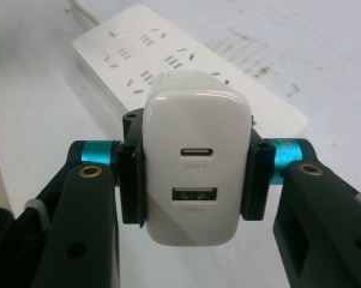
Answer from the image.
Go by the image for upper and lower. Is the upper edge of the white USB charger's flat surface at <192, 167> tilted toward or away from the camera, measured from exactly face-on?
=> toward
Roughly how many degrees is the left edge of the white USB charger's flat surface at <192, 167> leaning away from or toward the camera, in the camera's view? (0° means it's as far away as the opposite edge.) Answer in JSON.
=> {"direction": "toward", "degrees": 5}
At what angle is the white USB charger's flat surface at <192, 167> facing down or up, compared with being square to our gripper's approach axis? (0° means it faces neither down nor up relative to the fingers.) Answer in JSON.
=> {"direction": "down", "degrees": 1}
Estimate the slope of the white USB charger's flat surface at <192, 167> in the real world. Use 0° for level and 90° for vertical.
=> 51°
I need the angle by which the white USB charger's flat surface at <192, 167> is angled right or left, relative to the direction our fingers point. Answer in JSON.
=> {"direction": "left", "degrees": 1}
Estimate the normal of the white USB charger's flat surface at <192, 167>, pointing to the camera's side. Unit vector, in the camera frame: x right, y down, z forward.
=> x=0.05, y=0.32, z=-0.95
